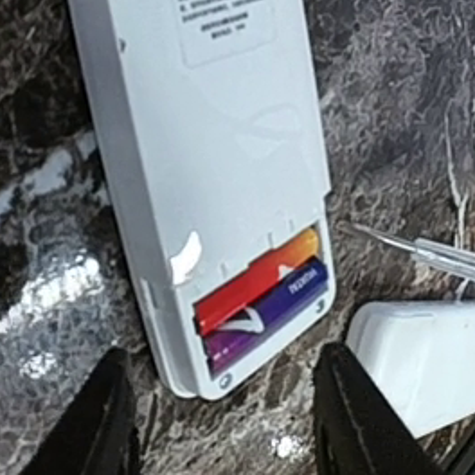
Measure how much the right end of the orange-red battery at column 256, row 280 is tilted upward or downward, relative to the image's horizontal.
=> Up by 35°.
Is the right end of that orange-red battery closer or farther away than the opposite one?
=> Farther away.
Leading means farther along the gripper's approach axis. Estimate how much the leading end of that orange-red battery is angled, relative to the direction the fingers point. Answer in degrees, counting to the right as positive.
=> 43
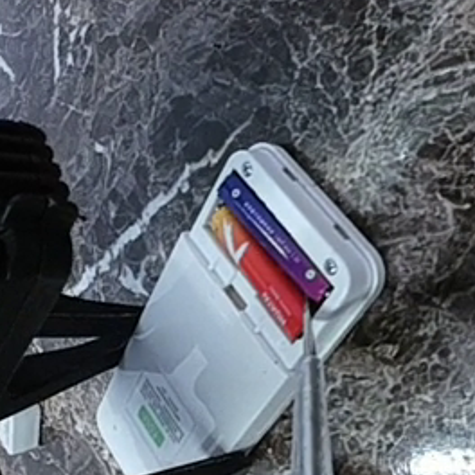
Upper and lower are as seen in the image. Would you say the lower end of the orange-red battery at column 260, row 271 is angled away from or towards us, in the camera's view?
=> Towards.
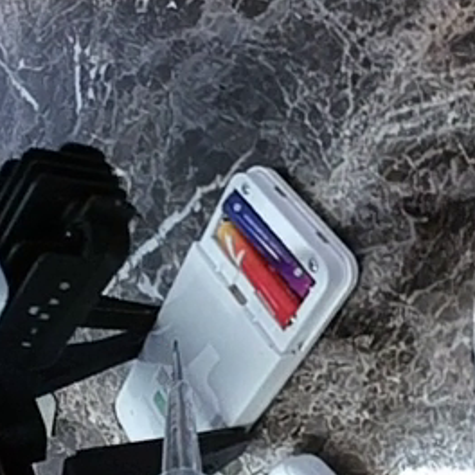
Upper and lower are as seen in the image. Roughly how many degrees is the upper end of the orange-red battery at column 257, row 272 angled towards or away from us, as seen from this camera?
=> Away by 31°.
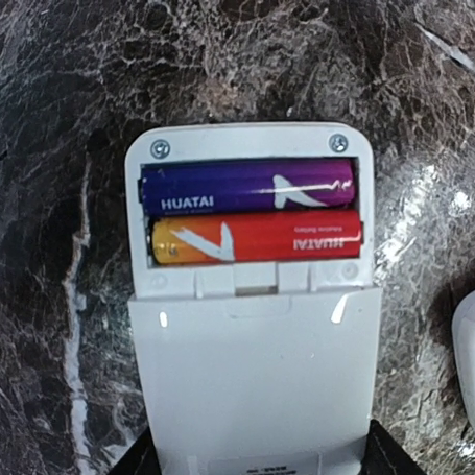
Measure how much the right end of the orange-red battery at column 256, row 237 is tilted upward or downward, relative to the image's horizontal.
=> Up by 3°.
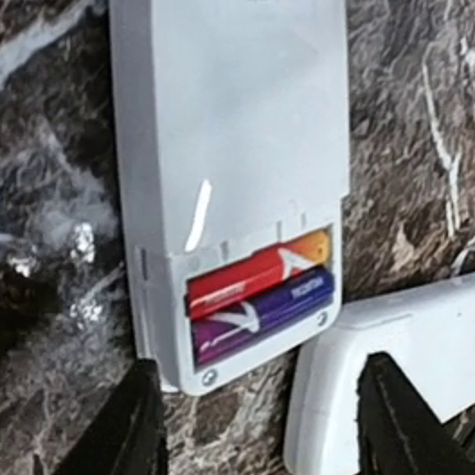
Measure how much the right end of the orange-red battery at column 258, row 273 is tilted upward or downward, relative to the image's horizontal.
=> Up by 23°.
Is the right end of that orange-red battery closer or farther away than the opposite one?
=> Farther away.
